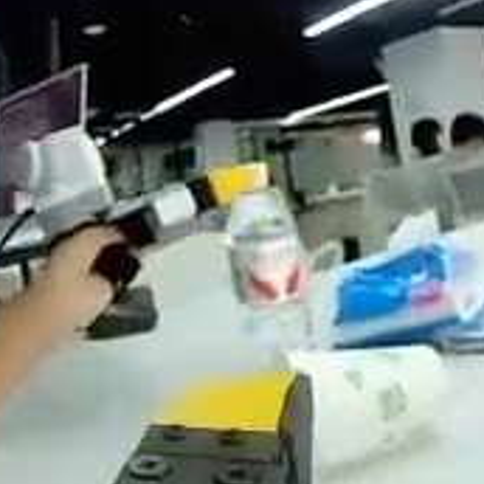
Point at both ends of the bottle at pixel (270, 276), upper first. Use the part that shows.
(250, 191) and (292, 360)
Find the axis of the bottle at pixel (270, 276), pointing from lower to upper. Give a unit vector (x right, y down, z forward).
(-0.22, -0.97, -0.08)
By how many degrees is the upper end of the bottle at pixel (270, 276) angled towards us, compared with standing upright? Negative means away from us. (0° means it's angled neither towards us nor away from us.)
0
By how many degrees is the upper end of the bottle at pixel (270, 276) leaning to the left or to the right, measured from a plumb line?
to the left by 3 deg
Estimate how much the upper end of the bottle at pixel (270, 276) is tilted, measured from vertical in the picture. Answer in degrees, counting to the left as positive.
14
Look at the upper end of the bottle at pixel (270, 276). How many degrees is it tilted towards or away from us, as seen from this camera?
towards us by 9 deg
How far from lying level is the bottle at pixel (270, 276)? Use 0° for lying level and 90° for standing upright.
87 deg
